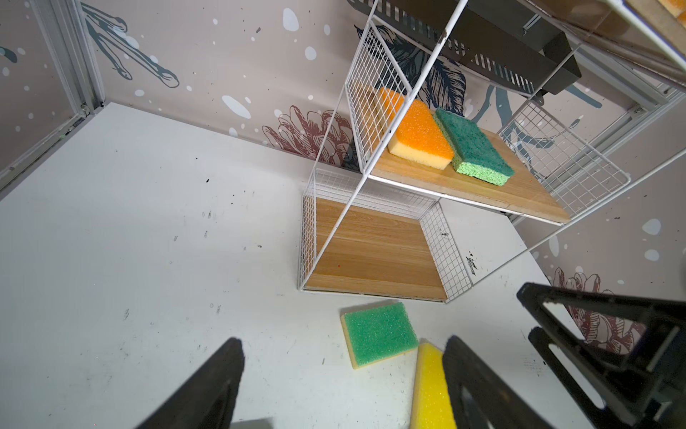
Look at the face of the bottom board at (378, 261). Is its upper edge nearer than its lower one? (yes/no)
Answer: No.
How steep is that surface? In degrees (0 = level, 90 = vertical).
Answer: 0 degrees.
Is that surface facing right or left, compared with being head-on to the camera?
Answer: Right.
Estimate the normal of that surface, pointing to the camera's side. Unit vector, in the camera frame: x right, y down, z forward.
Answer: x=0.38, y=-0.63, z=-0.68
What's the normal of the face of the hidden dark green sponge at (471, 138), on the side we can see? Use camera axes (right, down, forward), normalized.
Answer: x=0.29, y=-0.65, z=-0.70
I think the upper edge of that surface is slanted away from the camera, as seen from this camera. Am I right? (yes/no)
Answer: Yes.
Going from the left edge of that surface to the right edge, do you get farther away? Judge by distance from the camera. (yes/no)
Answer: Yes.
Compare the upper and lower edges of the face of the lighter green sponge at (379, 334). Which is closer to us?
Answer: Lower.
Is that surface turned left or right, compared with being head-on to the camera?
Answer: Right.
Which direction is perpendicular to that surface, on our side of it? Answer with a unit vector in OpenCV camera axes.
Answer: x=0.38, y=-0.61, z=-0.70
